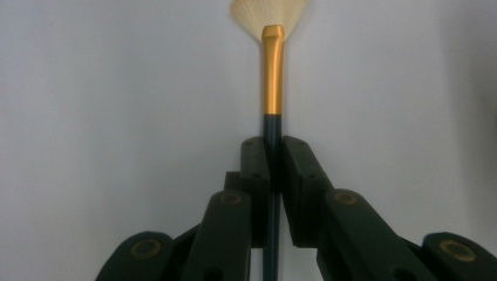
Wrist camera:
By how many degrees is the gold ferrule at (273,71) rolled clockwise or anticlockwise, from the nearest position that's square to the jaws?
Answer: 0°
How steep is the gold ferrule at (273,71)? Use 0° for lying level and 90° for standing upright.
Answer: 0°
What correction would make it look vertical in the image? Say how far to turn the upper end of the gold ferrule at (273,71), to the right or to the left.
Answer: turn it 1° left
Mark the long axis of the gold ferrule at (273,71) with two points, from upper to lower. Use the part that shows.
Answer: (273,25) and (272,114)
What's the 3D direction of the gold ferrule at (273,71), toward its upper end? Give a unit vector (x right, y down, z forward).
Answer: [0.01, -1.00, -0.07]
